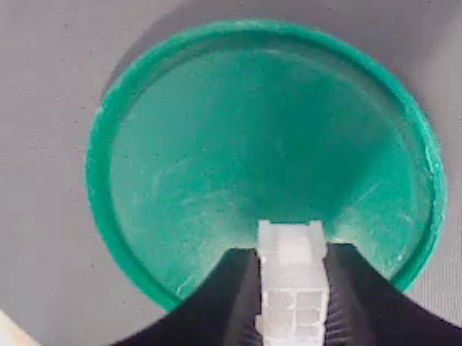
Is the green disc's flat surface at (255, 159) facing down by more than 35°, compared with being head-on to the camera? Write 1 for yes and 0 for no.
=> 0
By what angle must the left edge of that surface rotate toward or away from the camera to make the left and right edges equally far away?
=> Turn it toward the camera by 7°
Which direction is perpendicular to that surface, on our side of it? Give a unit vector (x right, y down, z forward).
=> (-0.17, 0.26, -0.95)
